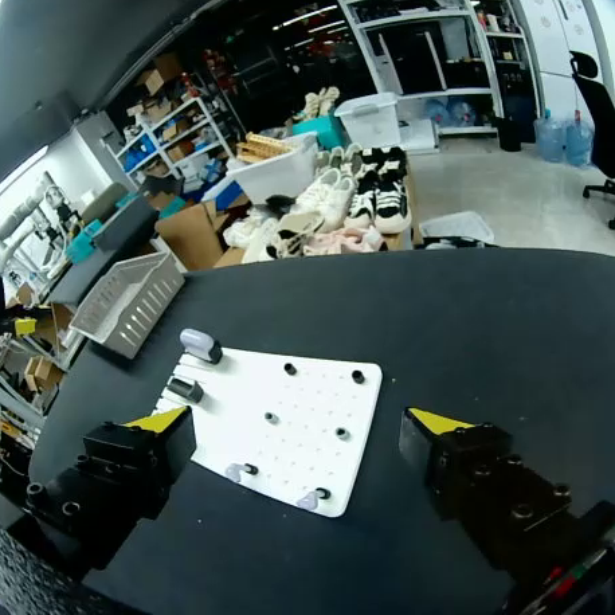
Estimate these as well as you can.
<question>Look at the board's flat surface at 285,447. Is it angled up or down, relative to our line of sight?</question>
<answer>up</answer>
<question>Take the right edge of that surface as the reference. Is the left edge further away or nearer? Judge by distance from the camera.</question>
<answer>further away</answer>
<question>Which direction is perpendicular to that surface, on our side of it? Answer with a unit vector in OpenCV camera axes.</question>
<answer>x=-0.36, y=-0.63, z=-0.69</answer>
